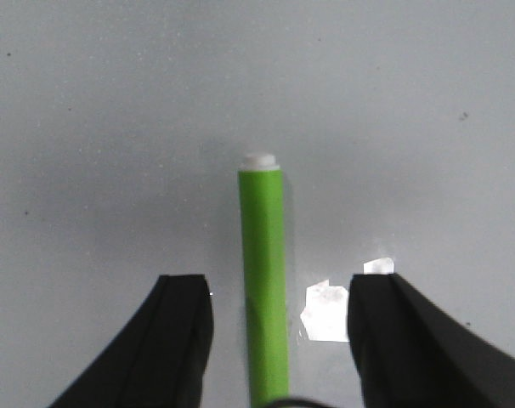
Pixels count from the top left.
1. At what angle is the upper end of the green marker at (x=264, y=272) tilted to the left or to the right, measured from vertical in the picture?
Left by 2 deg.
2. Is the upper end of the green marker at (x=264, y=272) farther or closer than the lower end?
Closer.
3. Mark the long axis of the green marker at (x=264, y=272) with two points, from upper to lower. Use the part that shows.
(x=259, y=154) and (x=269, y=407)
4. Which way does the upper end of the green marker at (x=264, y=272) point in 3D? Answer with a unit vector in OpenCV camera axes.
[-0.04, -0.99, -0.16]
